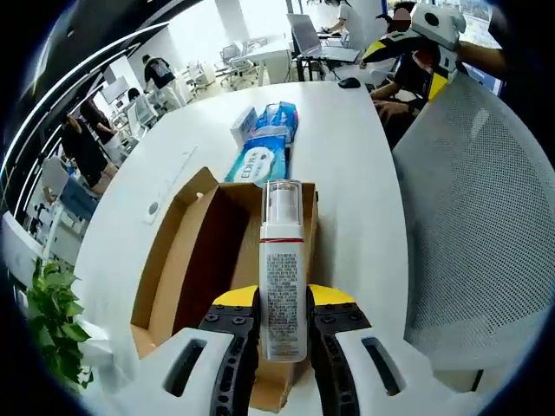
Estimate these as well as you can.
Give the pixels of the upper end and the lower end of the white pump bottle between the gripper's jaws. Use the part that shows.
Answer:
(282, 179) and (283, 363)
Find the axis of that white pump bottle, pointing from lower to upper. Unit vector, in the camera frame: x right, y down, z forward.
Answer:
(0.01, -0.94, 0.35)
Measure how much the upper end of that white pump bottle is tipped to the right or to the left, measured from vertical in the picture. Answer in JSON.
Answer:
{"direction": "none", "degrees": 0}
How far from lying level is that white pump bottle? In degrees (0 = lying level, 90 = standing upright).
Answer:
12 deg.
